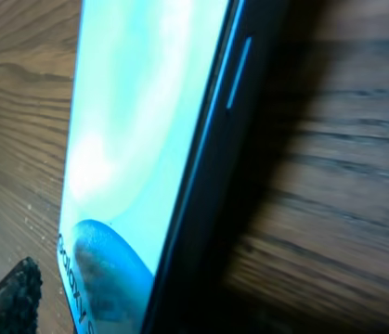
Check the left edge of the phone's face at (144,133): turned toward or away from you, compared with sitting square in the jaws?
away
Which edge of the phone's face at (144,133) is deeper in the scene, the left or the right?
left
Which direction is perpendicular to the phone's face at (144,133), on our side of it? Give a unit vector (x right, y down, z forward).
(-0.66, 0.06, -0.75)
